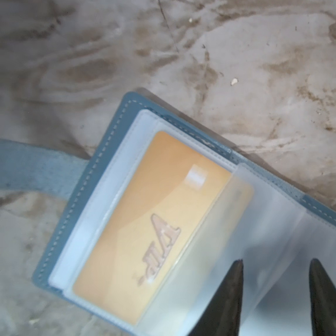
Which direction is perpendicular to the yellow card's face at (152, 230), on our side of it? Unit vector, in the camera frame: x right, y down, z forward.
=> [-0.43, 0.09, -0.90]
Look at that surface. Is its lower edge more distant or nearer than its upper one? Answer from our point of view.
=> More distant.
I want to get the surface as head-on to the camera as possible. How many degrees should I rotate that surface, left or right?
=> Turn it 29 deg right.
